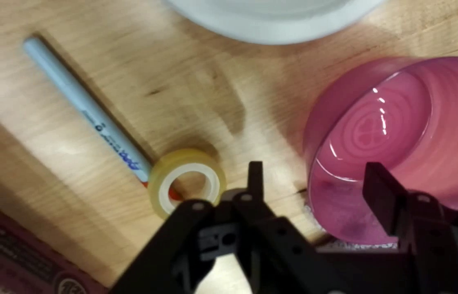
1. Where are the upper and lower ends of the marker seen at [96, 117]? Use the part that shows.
[27, 38] and [153, 181]
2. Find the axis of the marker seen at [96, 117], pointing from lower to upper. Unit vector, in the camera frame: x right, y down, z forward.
x=-0.48, y=-0.75, z=-0.45
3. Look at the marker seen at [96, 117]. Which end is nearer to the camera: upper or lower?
upper
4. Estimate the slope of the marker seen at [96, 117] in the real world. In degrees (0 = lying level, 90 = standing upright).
3 degrees
